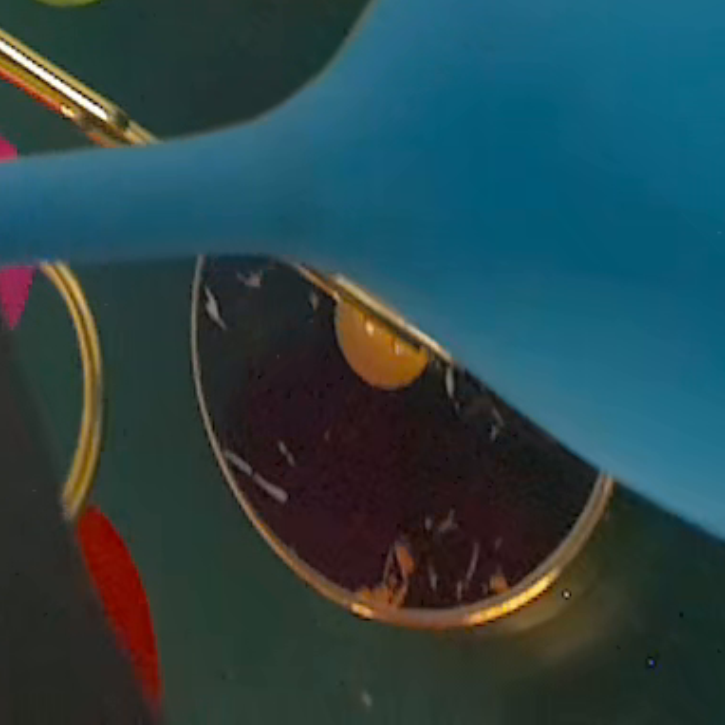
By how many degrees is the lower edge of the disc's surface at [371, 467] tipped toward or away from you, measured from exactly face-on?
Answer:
8 deg toward
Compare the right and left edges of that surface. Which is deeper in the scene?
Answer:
left
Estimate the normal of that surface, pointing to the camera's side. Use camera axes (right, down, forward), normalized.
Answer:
(-0.45, -0.17, -0.88)
